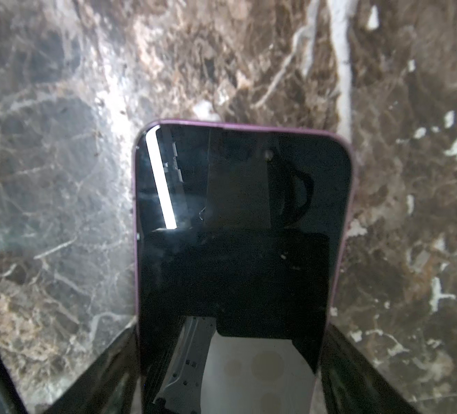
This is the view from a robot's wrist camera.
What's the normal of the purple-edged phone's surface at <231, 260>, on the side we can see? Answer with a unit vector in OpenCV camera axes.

x=0.03, y=0.24, z=-0.97

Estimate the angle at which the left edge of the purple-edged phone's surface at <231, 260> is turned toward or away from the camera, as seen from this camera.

2° toward

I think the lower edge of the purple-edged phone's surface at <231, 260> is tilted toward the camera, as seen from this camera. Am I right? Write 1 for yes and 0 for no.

0

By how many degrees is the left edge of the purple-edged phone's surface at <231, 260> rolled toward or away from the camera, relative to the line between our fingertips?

1° toward

